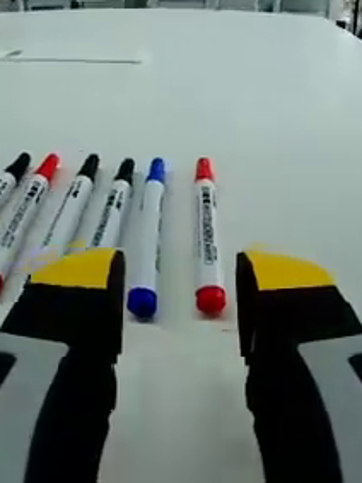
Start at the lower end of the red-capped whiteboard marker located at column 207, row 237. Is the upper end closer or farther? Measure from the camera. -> Farther.
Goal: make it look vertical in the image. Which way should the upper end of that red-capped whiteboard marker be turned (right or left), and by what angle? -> Turn it 2 deg right.
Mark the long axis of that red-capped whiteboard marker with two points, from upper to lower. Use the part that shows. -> column 203, row 157 and column 210, row 315
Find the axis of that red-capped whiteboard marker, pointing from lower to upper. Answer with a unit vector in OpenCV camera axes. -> (0.03, -0.70, 0.72)
